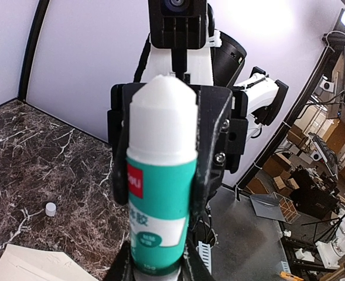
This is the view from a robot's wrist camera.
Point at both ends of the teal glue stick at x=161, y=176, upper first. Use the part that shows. x=165, y=75 and x=155, y=277
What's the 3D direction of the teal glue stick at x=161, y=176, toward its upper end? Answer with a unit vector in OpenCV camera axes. x=0.05, y=-0.97, z=-0.25
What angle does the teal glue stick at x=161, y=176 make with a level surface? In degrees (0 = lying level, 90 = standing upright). 63°
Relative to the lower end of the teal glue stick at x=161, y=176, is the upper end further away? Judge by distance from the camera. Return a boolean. False
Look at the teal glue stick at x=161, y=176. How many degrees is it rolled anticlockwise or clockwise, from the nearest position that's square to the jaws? 3° clockwise
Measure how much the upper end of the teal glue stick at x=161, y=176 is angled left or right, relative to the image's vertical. 3° right
